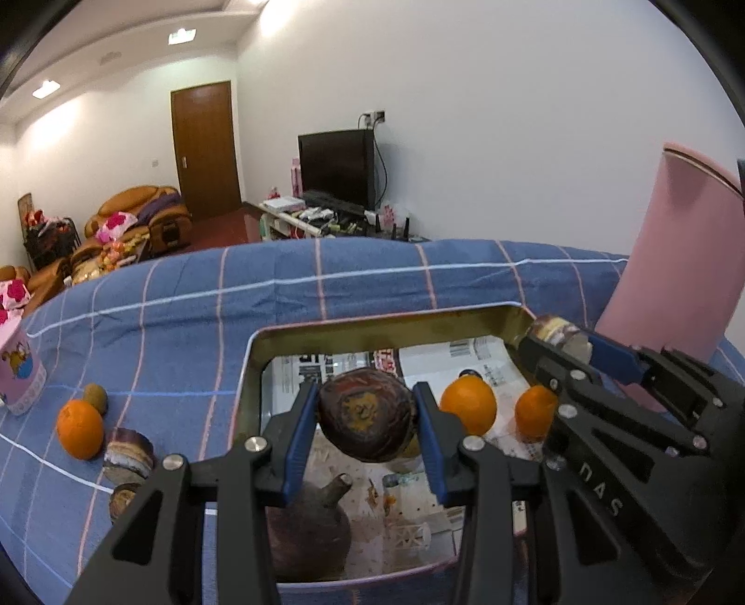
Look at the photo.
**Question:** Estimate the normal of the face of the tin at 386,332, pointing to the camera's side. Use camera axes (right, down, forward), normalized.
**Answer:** x=0.19, y=0.61, z=-0.77

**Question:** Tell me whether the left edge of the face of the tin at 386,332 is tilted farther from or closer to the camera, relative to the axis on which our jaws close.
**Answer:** closer

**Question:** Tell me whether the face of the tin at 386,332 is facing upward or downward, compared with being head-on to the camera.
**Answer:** down

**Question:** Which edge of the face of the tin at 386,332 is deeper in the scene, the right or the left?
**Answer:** right

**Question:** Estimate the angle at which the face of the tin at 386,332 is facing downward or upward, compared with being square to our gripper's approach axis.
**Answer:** down by 26°

